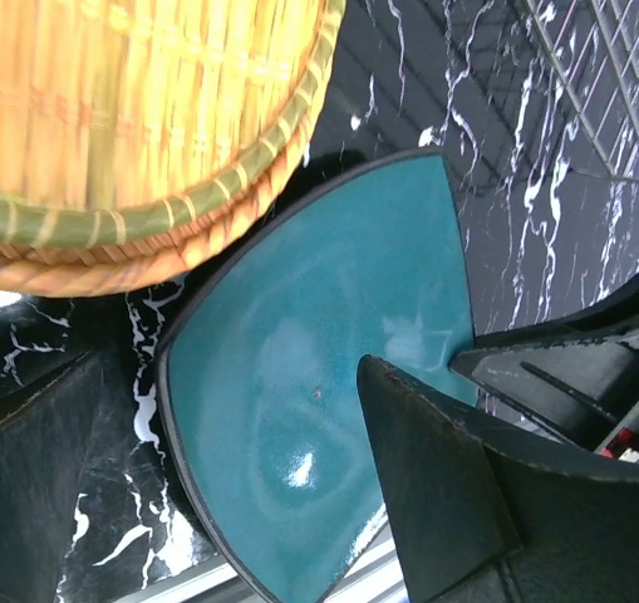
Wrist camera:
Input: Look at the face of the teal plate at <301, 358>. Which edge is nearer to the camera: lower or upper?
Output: The upper edge
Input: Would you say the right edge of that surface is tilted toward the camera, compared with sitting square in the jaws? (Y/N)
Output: N
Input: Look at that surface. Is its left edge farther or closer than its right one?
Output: Closer
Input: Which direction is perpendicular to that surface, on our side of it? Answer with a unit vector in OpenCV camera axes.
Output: x=0.69, y=0.20, z=-0.70
